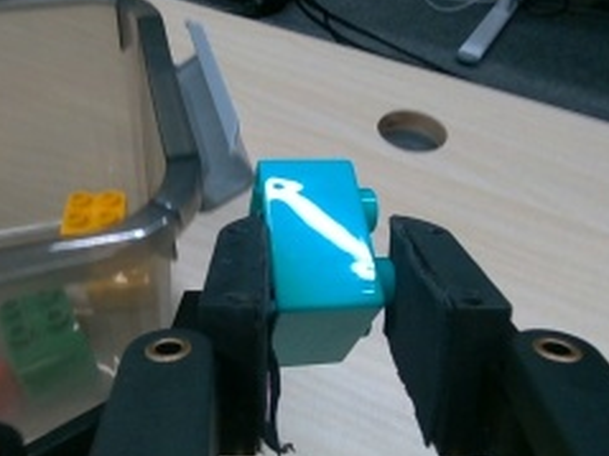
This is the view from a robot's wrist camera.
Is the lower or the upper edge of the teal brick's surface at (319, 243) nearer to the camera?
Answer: lower
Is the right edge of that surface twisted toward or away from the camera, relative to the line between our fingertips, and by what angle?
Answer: 0°
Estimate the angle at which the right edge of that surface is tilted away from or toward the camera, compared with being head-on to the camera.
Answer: 4° away
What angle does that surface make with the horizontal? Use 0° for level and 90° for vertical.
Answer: 9°
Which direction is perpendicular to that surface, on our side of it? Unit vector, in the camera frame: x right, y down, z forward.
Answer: [0.04, -0.56, -0.83]
